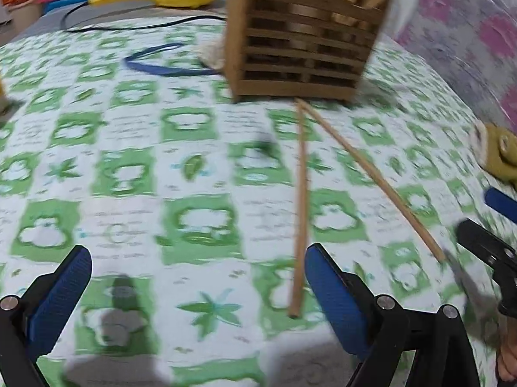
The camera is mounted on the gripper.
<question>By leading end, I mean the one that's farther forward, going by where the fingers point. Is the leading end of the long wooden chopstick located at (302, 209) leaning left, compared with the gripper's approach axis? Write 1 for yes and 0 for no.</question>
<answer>0</answer>
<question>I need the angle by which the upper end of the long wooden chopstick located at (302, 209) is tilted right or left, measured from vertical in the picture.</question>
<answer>2° right.</answer>
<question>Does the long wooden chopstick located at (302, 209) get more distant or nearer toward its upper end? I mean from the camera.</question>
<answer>More distant.</answer>
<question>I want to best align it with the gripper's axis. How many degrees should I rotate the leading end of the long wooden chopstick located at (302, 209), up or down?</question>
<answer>Turn it 34° down.</answer>
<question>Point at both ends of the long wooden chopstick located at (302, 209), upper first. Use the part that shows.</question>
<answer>(299, 100) and (293, 317)</answer>
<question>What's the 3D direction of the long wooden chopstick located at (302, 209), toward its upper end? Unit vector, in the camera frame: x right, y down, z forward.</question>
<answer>[0.11, -0.78, 0.62]</answer>
